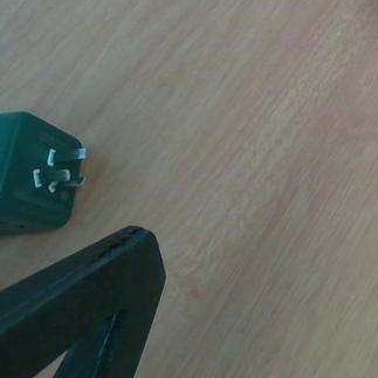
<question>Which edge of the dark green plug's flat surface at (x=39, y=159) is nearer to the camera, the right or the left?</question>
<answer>Left</answer>
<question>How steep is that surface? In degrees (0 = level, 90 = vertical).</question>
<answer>87°</answer>
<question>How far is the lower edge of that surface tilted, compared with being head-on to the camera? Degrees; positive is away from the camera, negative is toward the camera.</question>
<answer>-7</answer>
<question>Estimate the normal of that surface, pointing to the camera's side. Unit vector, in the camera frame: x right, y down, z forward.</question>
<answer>[0.89, -0.08, -0.45]</answer>
